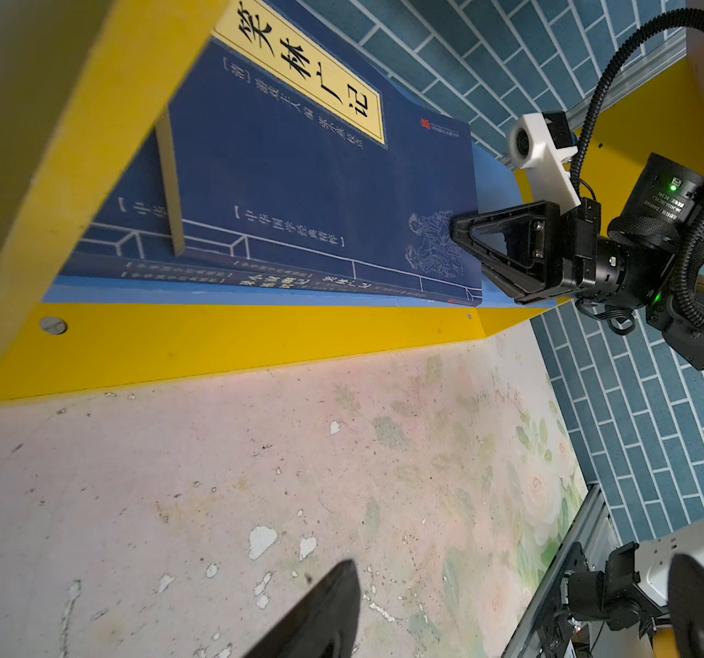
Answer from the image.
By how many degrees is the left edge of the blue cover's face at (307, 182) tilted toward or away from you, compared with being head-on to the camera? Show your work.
Normal (right, down, forward): [0.61, -0.21, -0.76]
Result: 39 degrees toward
